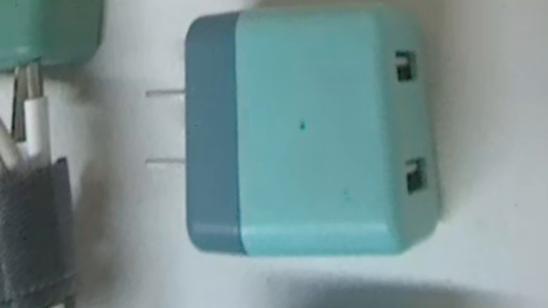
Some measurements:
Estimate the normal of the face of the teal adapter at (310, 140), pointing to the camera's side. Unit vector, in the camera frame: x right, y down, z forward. [-0.40, 0.06, -0.91]
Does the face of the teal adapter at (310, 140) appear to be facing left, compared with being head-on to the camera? Yes
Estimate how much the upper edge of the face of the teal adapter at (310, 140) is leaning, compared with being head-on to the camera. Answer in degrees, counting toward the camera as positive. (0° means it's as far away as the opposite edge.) 3
